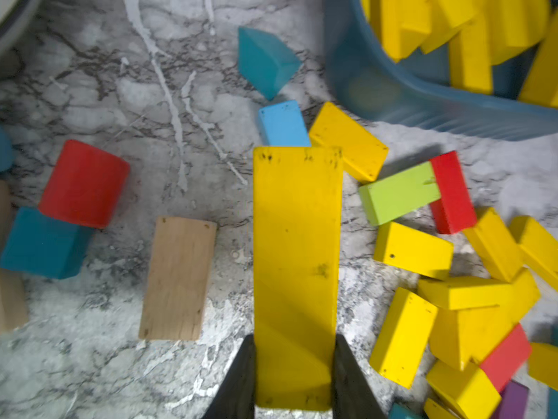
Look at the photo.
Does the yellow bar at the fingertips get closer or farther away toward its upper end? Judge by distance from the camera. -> closer
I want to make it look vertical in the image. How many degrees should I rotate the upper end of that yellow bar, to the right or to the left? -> turn it 3 degrees to the left
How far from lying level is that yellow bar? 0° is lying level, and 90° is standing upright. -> 11 degrees
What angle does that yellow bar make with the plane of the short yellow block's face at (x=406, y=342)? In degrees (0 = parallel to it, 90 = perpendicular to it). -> 11 degrees
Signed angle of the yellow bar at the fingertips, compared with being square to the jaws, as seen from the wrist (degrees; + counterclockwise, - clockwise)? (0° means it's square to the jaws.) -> -3
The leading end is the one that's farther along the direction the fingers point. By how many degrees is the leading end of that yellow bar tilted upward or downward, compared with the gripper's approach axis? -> 71 degrees upward
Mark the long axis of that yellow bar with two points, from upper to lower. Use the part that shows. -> (x=303, y=146) and (x=291, y=409)
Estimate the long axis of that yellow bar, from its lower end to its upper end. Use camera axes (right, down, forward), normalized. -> x=0.04, y=-0.99, z=-0.13
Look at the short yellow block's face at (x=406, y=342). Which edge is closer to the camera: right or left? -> the left edge
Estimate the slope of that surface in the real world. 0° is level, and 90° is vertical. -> 1 degree
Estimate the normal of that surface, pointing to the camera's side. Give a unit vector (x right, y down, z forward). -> x=0.18, y=-0.07, z=-0.98
